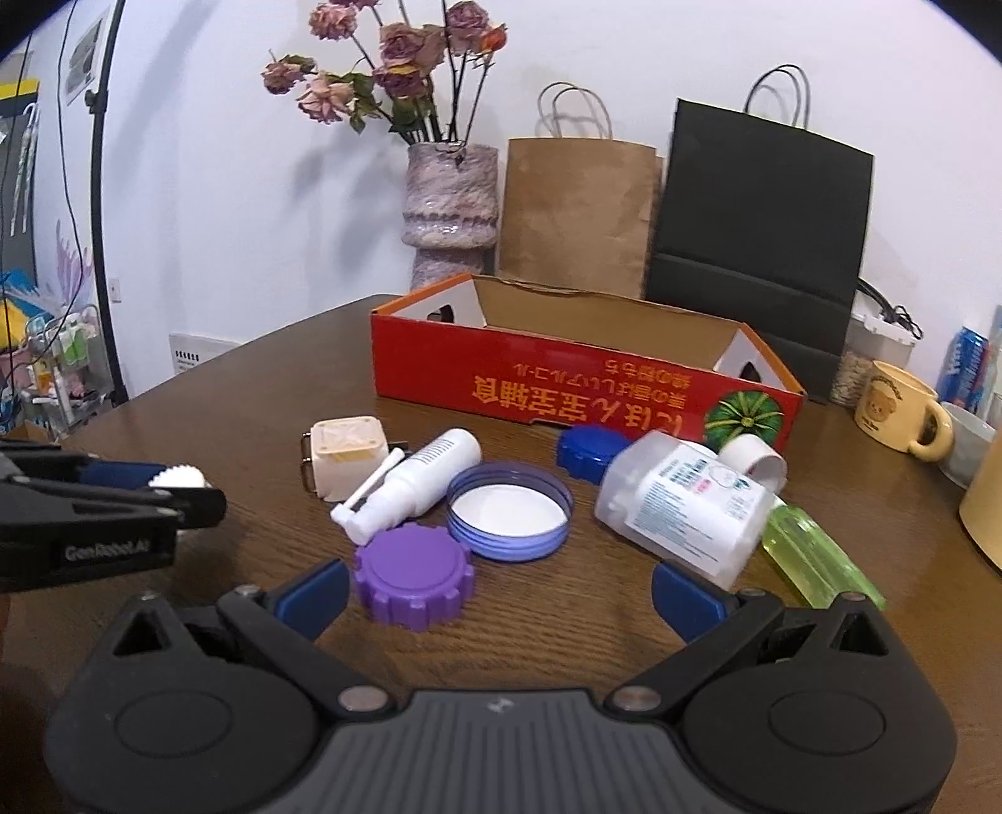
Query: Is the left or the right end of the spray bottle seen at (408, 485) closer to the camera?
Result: left
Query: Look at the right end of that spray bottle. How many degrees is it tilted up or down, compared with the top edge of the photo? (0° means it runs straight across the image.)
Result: 35 degrees up
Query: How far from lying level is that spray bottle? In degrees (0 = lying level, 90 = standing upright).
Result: 6 degrees
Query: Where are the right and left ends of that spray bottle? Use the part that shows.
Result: (476, 438) and (342, 533)
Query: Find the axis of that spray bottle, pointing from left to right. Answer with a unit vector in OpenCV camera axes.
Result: (0.60, -0.40, 0.69)
